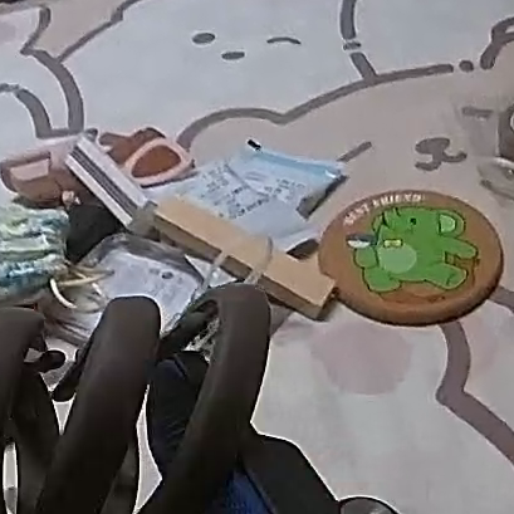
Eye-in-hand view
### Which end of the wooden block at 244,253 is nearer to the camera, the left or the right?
the right end

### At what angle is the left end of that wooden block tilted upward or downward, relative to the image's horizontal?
28 degrees upward

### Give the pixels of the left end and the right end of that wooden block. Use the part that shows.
155,206 and 331,301

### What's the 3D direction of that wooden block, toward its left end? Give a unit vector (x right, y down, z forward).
x=-0.87, y=-0.46, z=0.21

